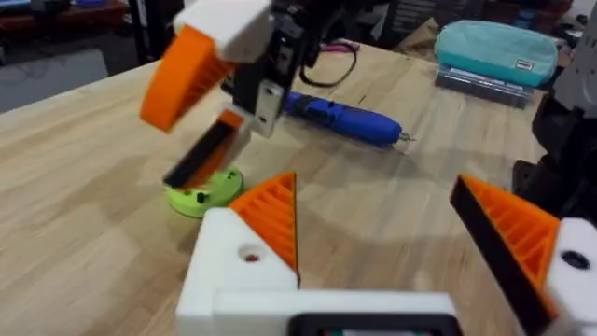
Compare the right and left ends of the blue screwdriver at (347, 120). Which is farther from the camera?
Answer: the left end
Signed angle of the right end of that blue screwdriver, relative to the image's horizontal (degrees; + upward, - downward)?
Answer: -18
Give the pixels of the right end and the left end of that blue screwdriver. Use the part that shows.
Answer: (411, 140) and (286, 100)
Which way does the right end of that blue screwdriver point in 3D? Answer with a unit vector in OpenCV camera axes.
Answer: (0.88, 0.34, -0.32)
